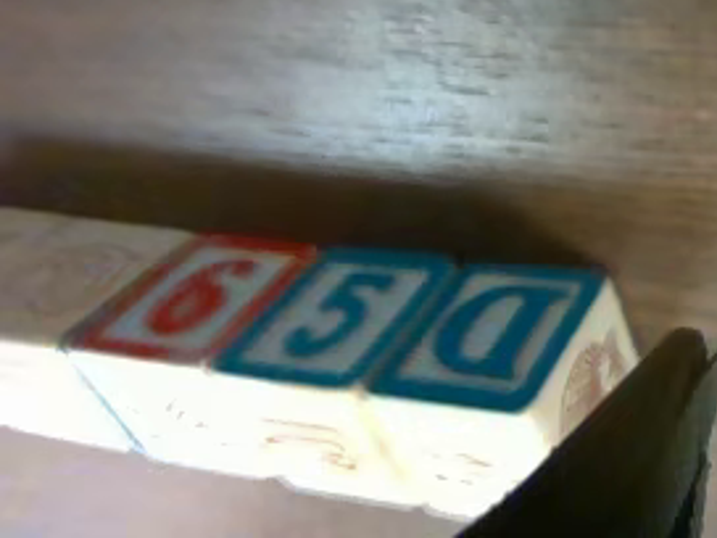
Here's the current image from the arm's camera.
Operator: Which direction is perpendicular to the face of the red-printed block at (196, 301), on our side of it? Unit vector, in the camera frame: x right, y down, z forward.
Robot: [-0.37, -0.73, -0.57]
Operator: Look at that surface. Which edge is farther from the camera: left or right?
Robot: left
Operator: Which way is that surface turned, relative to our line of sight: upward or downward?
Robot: up
